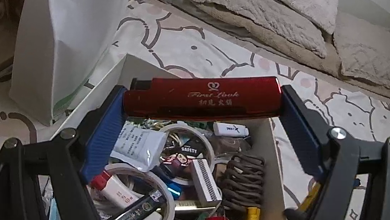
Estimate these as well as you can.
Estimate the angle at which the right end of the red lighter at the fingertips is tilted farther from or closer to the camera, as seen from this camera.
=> 0 degrees
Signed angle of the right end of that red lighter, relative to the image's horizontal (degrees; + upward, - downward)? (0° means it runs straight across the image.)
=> 0
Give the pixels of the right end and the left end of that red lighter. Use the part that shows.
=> 281,97 and 123,96
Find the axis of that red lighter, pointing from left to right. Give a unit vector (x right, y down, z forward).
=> [1.00, 0.02, -0.04]
